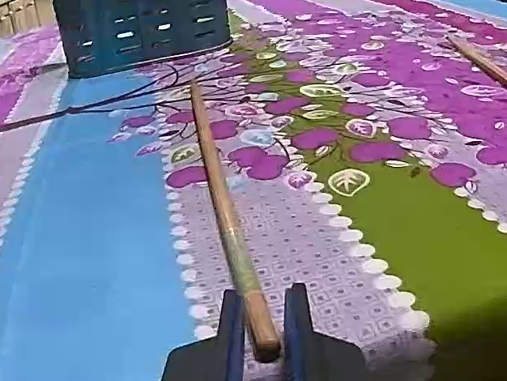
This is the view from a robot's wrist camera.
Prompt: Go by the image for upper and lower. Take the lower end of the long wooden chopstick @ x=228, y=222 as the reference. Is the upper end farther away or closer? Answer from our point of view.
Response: farther away

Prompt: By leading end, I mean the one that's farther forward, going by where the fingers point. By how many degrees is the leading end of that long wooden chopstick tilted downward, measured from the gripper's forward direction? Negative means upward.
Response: -11

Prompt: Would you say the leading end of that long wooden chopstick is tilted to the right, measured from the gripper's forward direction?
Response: no

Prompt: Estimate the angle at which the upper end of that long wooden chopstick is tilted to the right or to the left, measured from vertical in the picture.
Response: left by 16°

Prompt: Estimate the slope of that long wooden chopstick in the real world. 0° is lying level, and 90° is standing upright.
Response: 0°

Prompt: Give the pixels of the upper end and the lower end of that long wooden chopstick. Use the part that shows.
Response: x=190, y=80 and x=270, y=362

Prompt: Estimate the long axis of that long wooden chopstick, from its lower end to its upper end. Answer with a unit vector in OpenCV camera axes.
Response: (-0.19, -0.47, 0.86)

